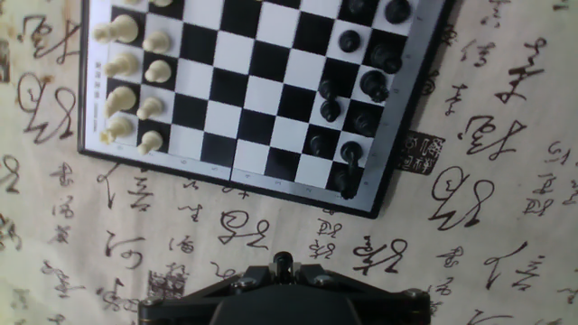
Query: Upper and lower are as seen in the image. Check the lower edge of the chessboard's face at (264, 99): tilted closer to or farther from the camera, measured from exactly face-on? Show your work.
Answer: Normal (right, down, forward): x=-0.07, y=0.39, z=-0.92
Result: Farther from the camera
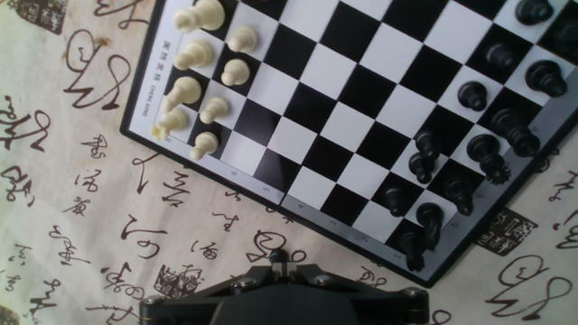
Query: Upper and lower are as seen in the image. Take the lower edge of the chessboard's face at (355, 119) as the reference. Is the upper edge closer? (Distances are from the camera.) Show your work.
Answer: Normal (right, down, forward): x=-0.20, y=0.43, z=-0.88
Result: Yes
